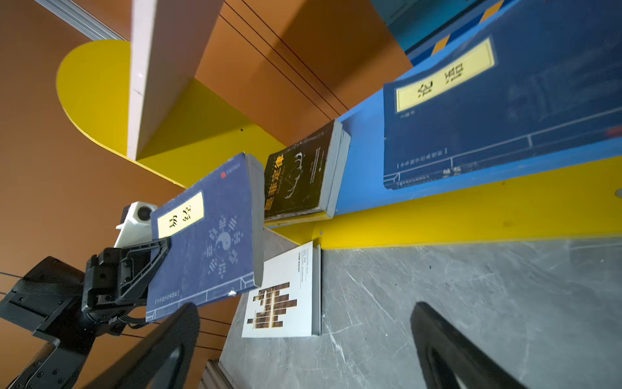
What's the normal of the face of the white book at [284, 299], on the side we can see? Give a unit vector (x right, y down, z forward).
x=-0.75, y=-0.37, z=-0.55
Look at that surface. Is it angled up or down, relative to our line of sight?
Up.
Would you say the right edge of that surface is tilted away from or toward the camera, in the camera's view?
Toward.
